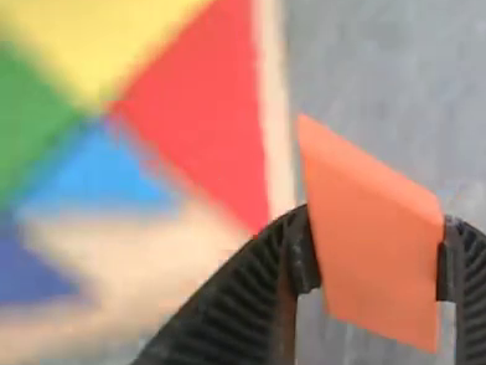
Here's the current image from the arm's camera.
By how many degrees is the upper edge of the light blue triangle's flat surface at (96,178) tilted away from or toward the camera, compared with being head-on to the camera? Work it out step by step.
Normal (right, down, forward): x=0.32, y=0.00, z=-0.95
Result: 0°.
